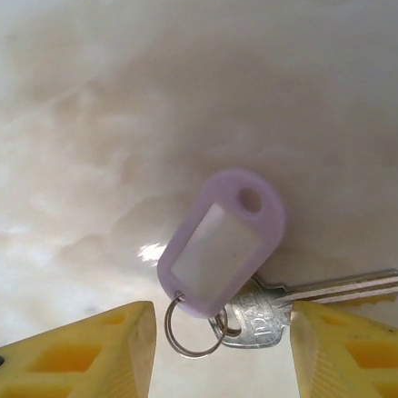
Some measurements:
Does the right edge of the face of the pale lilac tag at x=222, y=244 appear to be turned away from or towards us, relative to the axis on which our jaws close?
towards us
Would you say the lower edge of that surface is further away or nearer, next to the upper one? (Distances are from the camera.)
further away
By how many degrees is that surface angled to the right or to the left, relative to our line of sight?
to the left by 17 deg
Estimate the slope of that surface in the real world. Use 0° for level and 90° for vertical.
8 deg
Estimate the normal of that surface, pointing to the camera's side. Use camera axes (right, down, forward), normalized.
(-0.34, 0.22, -0.92)
